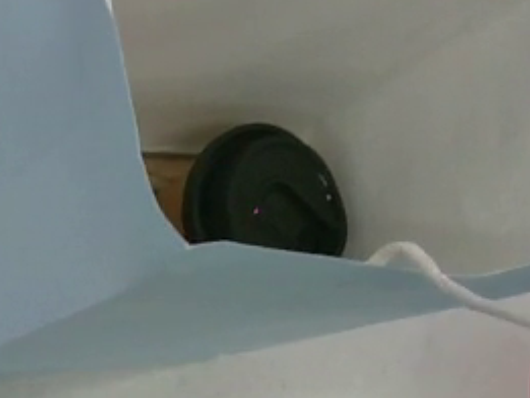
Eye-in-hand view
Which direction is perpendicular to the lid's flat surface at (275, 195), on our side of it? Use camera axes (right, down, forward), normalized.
(0.62, -0.23, -0.75)
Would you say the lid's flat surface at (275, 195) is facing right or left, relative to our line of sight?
Right
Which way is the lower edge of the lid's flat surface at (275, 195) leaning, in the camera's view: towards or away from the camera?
Towards
